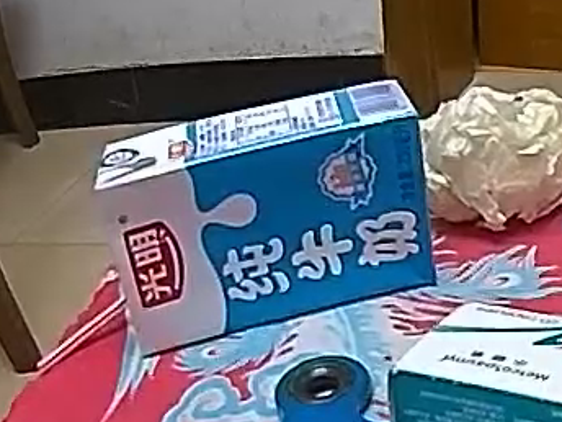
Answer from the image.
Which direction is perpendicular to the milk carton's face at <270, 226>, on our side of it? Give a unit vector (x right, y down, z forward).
[0.09, 0.42, -0.90]
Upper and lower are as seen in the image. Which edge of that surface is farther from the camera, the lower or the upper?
lower
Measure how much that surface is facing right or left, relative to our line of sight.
right by 5°
